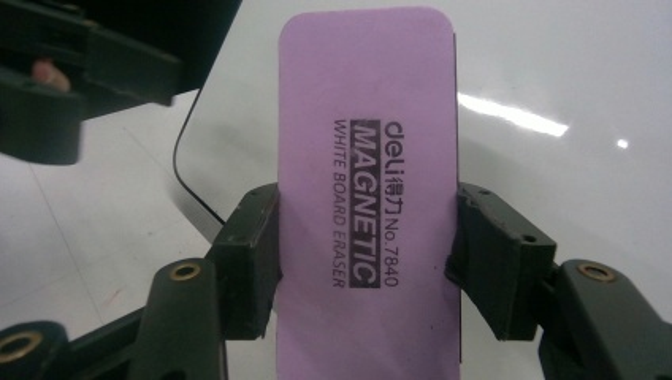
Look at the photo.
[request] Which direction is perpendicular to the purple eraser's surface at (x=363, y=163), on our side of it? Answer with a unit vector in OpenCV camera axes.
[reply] (-0.09, 0.01, -1.00)
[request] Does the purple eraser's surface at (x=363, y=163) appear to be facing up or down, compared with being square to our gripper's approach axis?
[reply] up
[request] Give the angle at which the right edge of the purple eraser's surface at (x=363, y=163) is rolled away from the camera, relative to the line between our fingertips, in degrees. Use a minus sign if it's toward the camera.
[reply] -6
